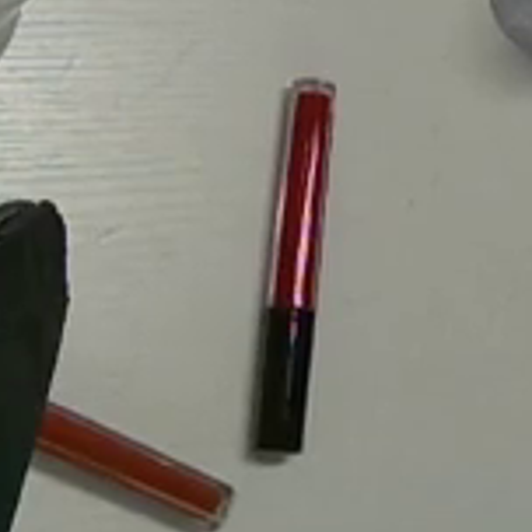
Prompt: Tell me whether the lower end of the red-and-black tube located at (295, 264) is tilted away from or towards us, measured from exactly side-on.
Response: towards

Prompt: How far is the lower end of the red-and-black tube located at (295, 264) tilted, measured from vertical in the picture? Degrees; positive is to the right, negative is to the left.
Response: -6

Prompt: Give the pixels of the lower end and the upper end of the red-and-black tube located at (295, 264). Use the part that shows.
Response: (277, 454) and (313, 80)

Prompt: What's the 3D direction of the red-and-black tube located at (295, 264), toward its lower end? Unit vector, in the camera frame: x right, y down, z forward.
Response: [-0.09, 0.98, -0.19]

